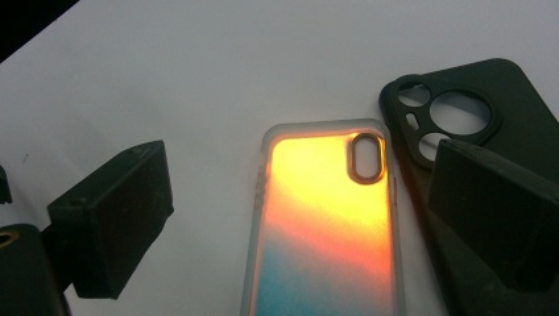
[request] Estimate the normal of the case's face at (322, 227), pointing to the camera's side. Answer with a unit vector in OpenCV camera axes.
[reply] [-0.23, -0.46, -0.86]
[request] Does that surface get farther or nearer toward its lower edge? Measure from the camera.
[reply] Nearer
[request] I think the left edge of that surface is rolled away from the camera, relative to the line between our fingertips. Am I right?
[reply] Yes
